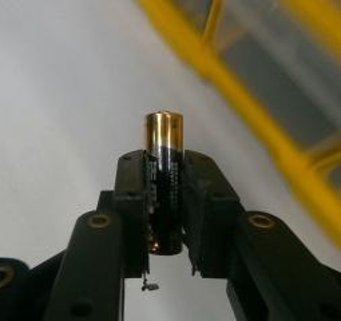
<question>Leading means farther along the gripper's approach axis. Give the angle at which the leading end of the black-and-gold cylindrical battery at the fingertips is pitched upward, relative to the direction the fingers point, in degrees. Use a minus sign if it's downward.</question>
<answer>75</answer>
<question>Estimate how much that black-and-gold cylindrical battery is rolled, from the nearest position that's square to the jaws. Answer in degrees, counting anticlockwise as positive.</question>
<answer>2</answer>
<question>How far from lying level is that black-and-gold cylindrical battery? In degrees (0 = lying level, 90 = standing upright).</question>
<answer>18 degrees.</answer>
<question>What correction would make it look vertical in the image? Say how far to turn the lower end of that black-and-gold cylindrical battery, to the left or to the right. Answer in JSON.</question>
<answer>{"turn": "left", "degrees": 1}</answer>
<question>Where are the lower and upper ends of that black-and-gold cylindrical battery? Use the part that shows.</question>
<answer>column 166, row 254 and column 163, row 111</answer>
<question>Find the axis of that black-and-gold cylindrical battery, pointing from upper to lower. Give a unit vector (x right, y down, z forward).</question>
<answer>(0.02, 1.00, 0.05)</answer>
